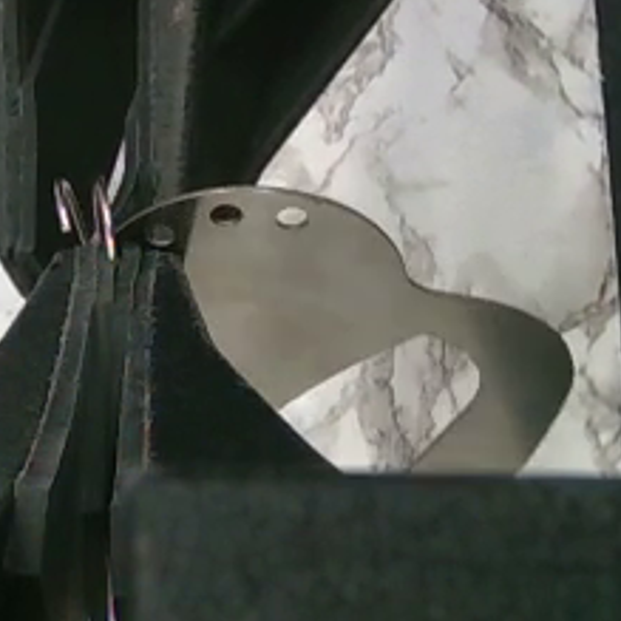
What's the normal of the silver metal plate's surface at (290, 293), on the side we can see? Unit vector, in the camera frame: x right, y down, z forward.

[-0.04, 0.69, -0.72]

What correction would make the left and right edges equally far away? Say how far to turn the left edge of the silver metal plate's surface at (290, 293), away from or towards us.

turn it 4 deg towards us

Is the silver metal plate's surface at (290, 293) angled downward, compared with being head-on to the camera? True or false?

true

